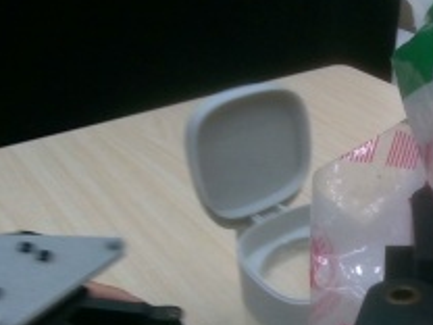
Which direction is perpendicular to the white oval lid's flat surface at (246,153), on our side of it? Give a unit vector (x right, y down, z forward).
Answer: [0.52, 0.40, -0.76]
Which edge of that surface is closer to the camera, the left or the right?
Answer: left
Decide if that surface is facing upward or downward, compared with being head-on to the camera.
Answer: down
